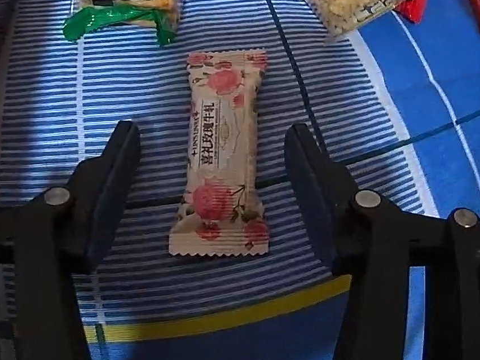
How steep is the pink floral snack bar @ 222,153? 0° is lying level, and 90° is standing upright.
3 degrees
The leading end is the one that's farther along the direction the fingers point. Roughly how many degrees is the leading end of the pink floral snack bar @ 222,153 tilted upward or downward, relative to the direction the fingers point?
up by 41 degrees
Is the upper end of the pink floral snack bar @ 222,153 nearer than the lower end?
no
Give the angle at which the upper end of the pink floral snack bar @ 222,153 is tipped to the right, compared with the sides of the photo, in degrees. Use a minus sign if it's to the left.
2
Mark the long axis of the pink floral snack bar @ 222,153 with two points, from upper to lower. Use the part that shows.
224,48 and 218,257
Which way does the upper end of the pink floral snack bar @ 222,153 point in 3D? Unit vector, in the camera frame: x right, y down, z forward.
(0.01, -0.98, 0.19)
